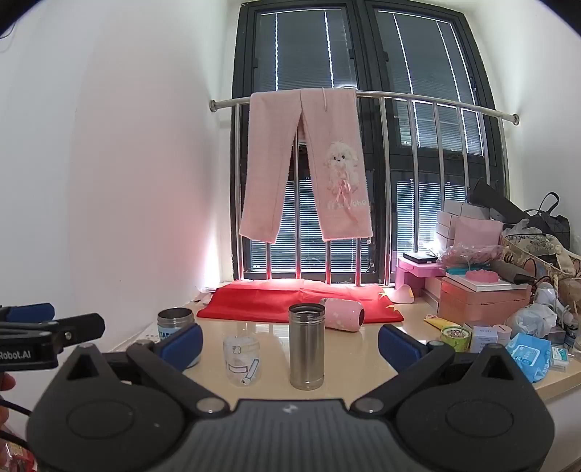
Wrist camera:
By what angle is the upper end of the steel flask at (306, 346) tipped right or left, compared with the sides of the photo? left by 1°
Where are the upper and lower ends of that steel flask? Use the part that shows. (305, 303) and (307, 390)
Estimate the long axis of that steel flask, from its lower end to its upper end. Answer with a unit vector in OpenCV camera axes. x=-0.03, y=-1.00, z=-0.03
